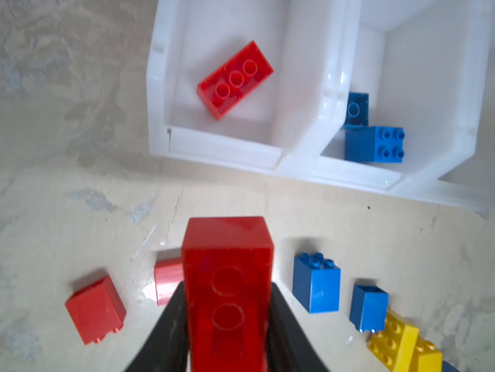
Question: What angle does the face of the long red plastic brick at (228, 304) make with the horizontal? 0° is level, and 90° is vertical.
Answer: 15°

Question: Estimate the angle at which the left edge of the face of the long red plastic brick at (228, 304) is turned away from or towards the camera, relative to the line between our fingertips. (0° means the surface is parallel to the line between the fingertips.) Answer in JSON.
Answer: {"direction": "towards", "degrees": 2}

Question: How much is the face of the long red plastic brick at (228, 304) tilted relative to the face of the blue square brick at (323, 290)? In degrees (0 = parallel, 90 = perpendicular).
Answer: 15°

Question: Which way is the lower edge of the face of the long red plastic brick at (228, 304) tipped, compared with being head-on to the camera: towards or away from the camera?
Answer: away

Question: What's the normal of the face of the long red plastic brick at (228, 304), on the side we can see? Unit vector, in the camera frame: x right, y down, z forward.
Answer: (0.12, 0.28, -0.95)

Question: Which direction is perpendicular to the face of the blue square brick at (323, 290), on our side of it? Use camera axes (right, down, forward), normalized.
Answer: (0.26, 0.06, -0.96)

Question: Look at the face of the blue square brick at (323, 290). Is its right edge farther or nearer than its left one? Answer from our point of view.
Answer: farther

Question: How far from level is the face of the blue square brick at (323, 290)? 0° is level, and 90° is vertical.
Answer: 1°

